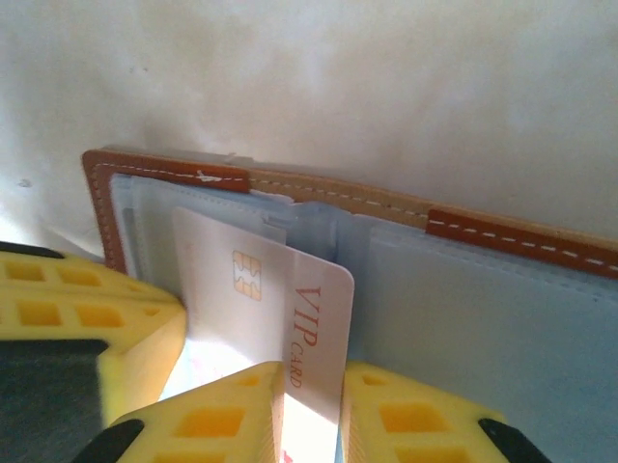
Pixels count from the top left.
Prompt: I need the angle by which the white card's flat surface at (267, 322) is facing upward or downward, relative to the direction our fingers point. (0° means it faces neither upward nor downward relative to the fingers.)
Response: 4° upward

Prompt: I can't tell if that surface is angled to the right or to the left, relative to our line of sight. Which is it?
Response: To the left

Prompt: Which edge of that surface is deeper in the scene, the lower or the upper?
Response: The lower edge

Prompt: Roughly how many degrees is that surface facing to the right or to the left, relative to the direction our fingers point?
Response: 32° to the left

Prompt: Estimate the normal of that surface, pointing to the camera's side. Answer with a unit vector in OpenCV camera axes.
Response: [-0.52, 0.31, -0.79]

